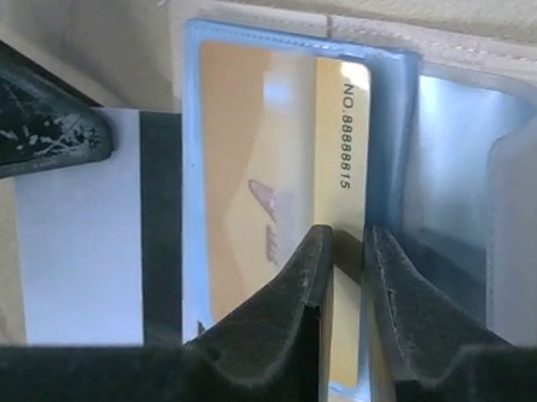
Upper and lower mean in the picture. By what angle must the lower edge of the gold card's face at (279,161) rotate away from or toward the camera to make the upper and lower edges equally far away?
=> turn it 15 degrees toward the camera
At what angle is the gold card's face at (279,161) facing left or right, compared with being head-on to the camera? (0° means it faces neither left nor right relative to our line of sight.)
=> 41 degrees left
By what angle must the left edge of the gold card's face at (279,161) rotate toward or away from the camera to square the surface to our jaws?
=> turn it 33 degrees toward the camera
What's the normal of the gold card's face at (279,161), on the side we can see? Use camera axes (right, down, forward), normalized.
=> [-0.66, 0.24, -0.71]
